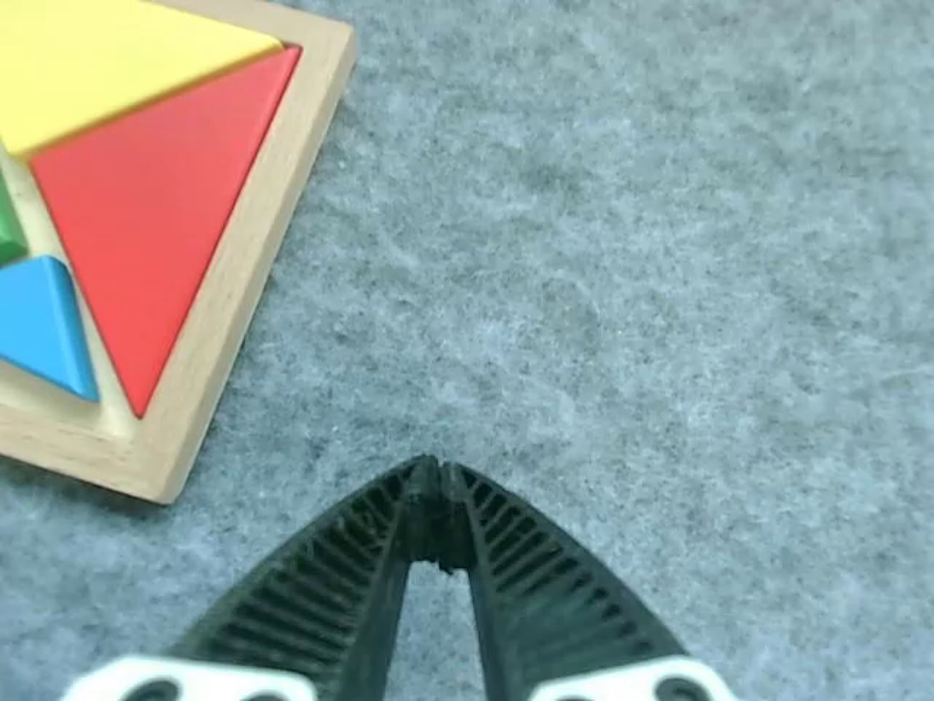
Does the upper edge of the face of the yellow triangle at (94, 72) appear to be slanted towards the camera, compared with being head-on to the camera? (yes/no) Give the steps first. Normal (right, down, forward): (0.02, -0.24, -0.97)
Result: No
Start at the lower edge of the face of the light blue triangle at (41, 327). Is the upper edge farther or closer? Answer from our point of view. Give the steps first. Normal (right, down, forward): (0.00, -0.22, -0.97)
Result: Farther
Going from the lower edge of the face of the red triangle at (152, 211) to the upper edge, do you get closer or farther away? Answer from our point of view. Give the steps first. Normal (right, down, forward): (0.03, -0.22, -0.97)
Result: Farther away
